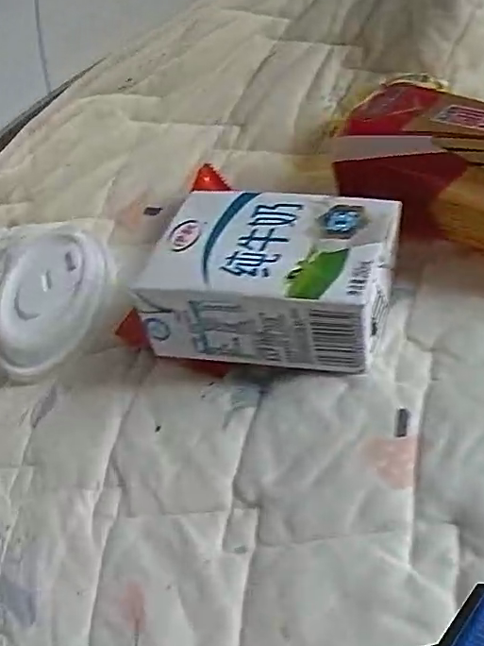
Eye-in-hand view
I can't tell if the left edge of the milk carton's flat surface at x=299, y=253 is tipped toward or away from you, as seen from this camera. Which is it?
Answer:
away
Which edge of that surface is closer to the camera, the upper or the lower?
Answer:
lower
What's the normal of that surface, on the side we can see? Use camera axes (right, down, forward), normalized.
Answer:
[-0.23, -0.67, -0.70]
